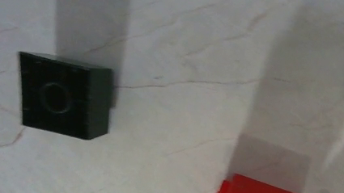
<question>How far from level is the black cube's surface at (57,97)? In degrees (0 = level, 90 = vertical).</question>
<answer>0°</answer>
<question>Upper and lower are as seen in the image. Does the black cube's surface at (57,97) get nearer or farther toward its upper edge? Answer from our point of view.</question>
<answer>Nearer</answer>
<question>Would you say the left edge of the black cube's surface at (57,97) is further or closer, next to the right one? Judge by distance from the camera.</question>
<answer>Further</answer>
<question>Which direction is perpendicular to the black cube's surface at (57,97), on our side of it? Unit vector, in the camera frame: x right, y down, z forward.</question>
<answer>x=-0.31, y=0.08, z=-0.95</answer>
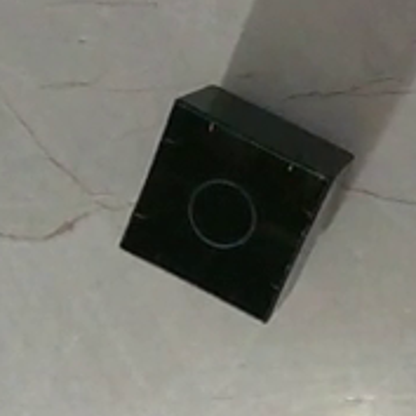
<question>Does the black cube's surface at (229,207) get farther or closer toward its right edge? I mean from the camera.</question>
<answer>Closer</answer>
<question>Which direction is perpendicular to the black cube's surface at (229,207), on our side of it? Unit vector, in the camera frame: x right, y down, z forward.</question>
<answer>x=-0.36, y=0.27, z=-0.89</answer>
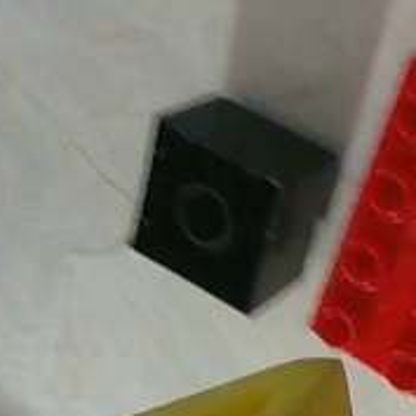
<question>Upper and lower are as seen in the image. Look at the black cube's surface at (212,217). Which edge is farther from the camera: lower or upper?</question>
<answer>Lower</answer>
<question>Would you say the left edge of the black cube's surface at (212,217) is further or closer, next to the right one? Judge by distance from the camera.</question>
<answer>Further</answer>
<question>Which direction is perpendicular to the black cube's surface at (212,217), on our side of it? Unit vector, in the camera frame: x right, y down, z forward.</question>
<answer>x=-0.63, y=0.33, z=-0.70</answer>
